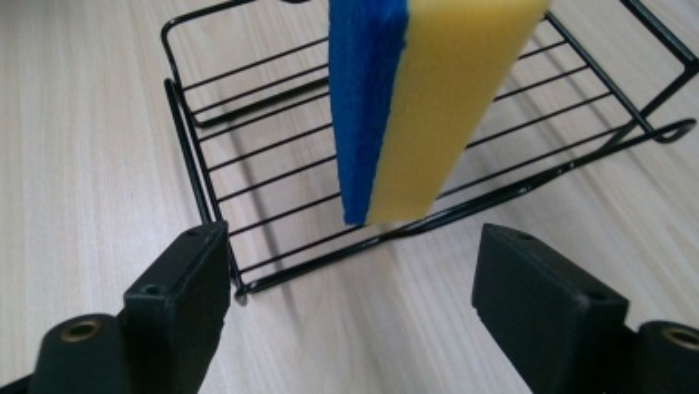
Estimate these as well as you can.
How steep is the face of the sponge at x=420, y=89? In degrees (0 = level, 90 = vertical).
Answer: 86 deg
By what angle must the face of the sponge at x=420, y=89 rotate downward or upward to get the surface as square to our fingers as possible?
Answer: Turn it 45 deg up
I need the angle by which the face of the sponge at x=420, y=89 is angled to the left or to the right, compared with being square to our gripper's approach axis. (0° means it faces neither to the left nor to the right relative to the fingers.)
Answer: 9 deg right
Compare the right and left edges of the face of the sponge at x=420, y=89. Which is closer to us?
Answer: Left
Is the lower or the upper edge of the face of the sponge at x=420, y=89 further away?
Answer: Lower
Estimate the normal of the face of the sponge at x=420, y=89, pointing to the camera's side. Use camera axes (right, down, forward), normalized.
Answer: [0.16, 0.86, -0.49]
